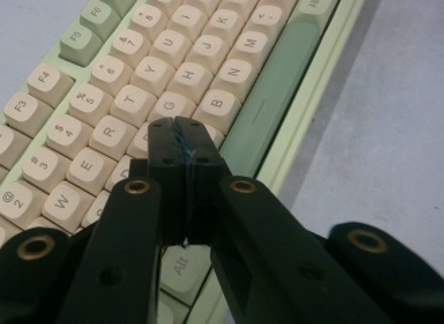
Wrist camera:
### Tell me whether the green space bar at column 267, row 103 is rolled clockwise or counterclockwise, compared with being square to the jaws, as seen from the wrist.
Clockwise

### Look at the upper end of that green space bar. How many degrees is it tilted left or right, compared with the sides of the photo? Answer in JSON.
{"direction": "right", "degrees": 26}

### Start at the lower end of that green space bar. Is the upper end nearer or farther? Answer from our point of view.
Farther

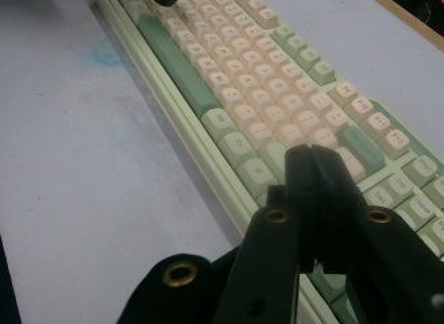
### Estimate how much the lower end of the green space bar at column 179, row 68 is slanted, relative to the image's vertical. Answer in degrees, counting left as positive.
-36

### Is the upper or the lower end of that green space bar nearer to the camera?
Lower

